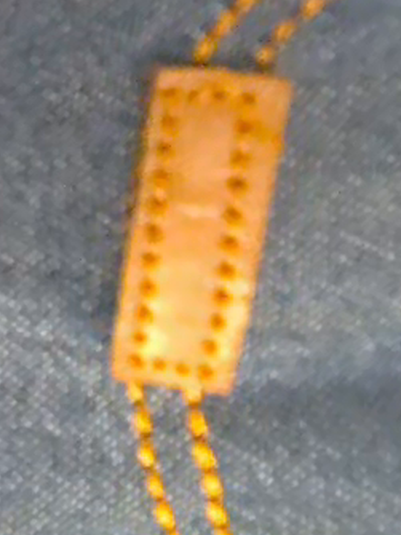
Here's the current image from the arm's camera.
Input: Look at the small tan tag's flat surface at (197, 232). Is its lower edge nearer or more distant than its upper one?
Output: More distant.
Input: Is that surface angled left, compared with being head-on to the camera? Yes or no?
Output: No.
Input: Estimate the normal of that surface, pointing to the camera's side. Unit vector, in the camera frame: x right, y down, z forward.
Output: (0.31, 0.58, -0.75)
